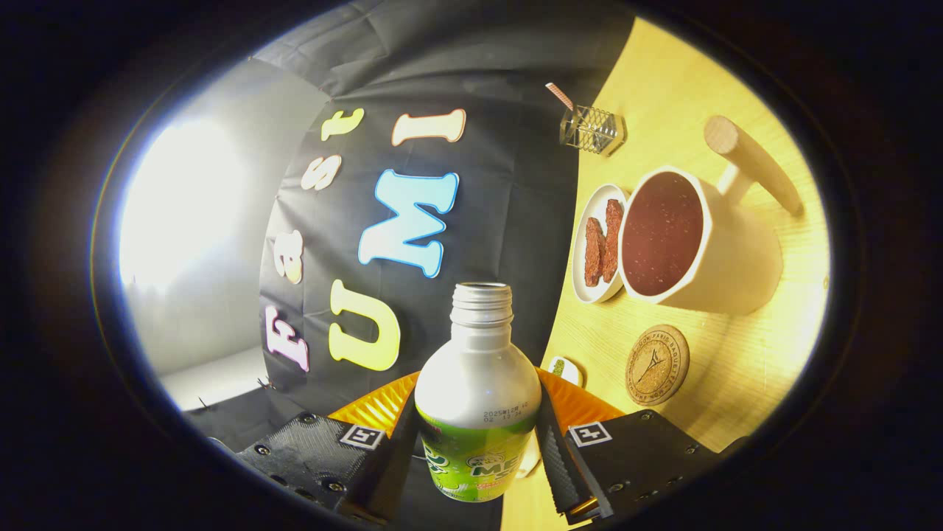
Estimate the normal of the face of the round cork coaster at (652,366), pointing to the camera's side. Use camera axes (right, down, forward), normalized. (-0.98, -0.17, 0.03)
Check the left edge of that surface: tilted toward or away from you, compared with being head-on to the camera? away
